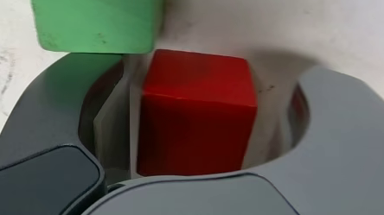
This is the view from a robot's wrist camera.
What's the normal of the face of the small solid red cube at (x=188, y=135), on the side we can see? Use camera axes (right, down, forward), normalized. x=-0.02, y=0.46, z=-0.89
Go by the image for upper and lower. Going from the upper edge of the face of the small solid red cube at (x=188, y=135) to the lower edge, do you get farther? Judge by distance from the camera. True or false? True.
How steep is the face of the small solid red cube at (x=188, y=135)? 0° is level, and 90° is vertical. 5 degrees.
